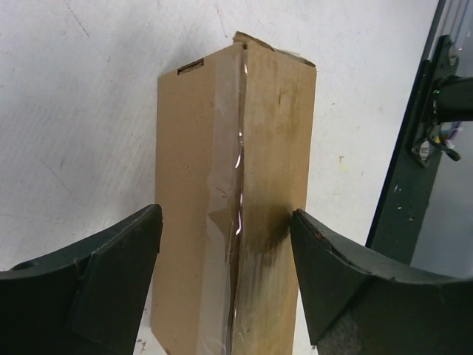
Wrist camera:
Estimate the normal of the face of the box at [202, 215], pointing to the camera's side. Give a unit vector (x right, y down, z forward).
x=-0.77, y=0.00, z=-0.63

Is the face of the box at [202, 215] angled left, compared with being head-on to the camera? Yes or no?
yes

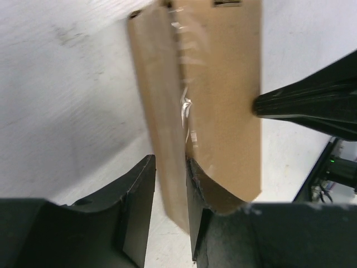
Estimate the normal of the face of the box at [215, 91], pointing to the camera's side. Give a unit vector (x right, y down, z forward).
x=0.63, y=0.18, z=-0.75

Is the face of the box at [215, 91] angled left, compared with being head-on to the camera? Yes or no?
no

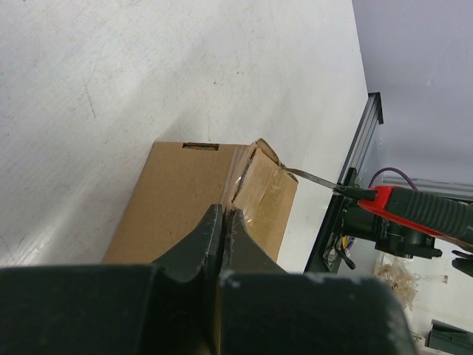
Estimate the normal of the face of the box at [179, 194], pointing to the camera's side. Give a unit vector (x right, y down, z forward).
x=-0.52, y=-0.38, z=-0.76

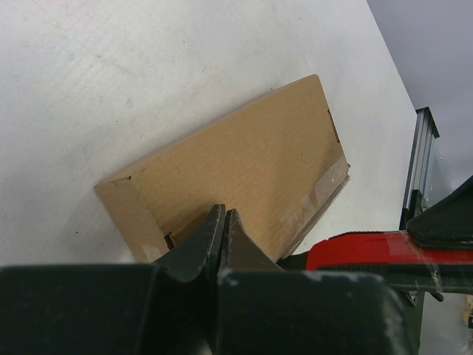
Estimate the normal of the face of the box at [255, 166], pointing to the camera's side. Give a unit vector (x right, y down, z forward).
x=0.69, y=-0.09, z=-0.72

